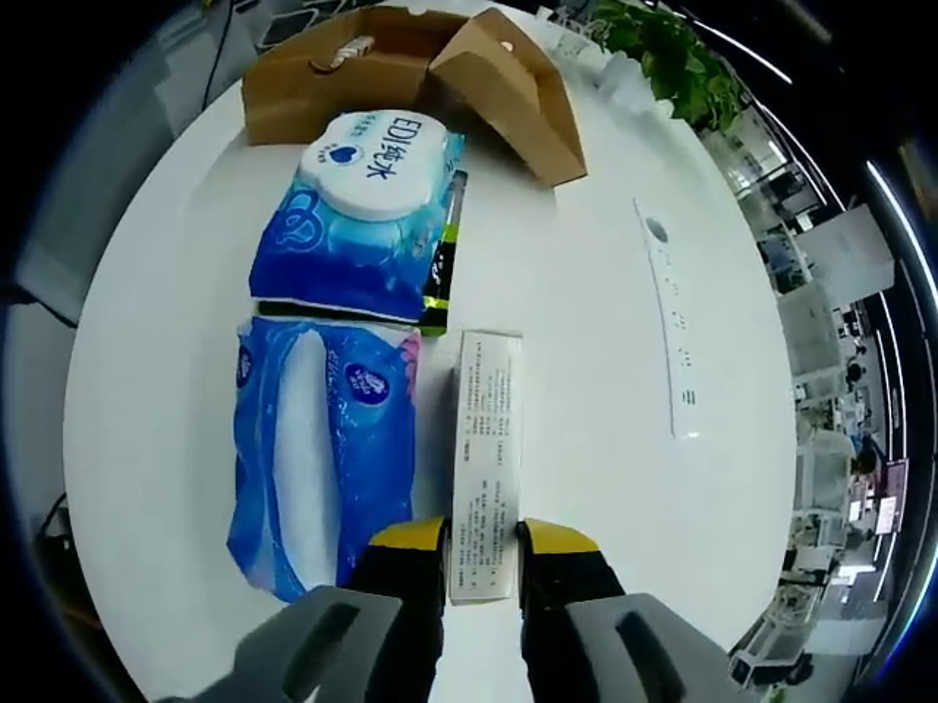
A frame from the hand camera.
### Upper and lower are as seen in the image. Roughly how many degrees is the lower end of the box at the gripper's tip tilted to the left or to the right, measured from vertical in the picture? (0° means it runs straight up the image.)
To the left by 3 degrees

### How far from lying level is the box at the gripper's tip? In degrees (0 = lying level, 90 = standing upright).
1 degree

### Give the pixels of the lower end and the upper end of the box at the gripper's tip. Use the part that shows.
<480, 605> and <493, 332>

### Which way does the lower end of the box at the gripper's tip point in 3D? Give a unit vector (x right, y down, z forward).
(-0.06, 0.94, -0.32)

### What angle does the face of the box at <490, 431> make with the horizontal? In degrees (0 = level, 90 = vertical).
4 degrees

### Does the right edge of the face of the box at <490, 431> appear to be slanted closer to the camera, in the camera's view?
No

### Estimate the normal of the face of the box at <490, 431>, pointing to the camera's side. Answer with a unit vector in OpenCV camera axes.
(0.24, -0.26, -0.93)

